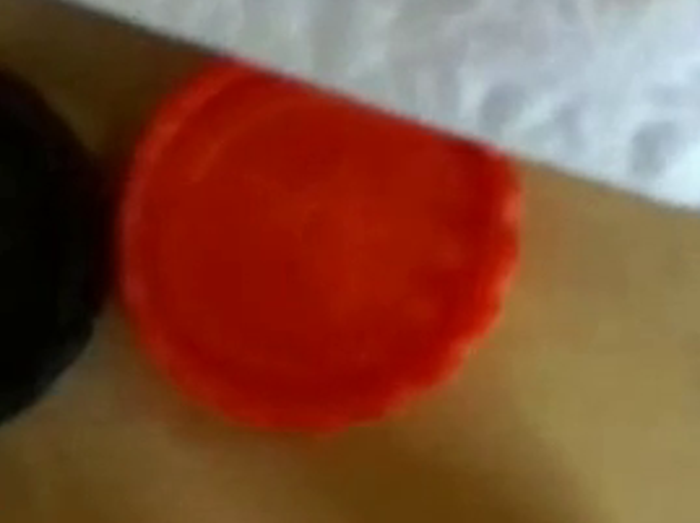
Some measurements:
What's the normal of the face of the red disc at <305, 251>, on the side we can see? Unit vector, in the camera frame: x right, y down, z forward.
x=0.21, y=0.23, z=-0.95
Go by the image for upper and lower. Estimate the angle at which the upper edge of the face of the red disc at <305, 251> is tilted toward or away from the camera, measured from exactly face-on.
Toward the camera by 13 degrees.
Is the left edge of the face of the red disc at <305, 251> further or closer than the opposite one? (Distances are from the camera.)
Closer.
